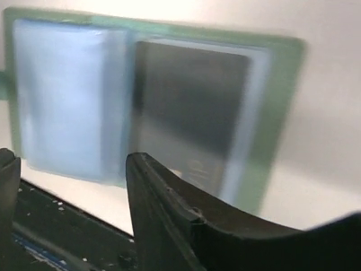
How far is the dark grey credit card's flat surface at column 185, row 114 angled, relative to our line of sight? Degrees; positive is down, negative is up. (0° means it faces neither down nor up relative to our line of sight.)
23
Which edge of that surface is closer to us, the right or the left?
The right edge.
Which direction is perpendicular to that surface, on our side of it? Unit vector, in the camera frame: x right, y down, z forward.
(-0.19, 0.43, -0.88)
